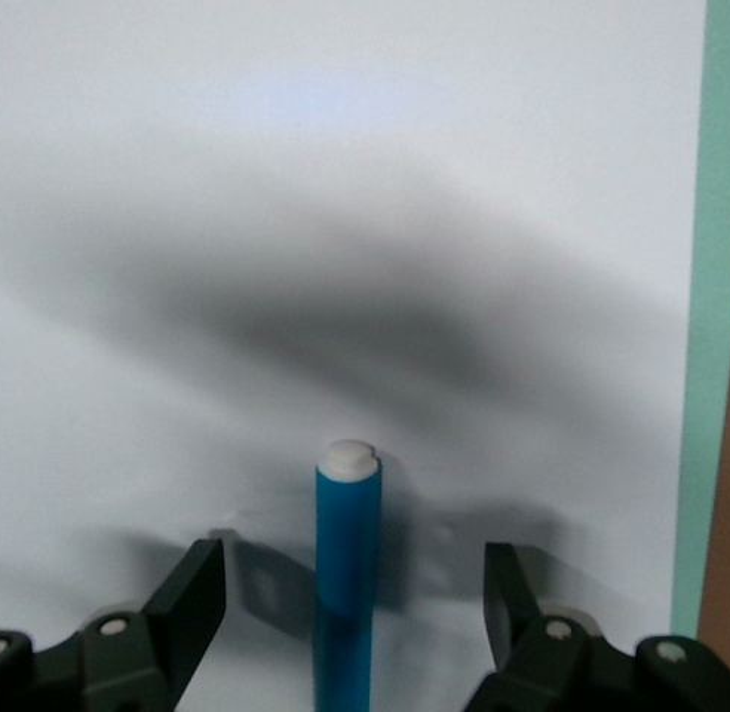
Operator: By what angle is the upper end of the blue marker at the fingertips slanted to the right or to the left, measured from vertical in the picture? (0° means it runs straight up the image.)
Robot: Right by 2 degrees.
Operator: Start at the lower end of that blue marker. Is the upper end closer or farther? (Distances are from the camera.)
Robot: Closer.
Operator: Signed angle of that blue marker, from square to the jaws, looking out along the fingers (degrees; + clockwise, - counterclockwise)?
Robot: 4
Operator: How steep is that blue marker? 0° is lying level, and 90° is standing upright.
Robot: 1 degree.
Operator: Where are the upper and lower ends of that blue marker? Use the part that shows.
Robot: 350,442 and 341,711
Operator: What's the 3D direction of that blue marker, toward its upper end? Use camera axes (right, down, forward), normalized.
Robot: (0.04, -0.97, -0.23)
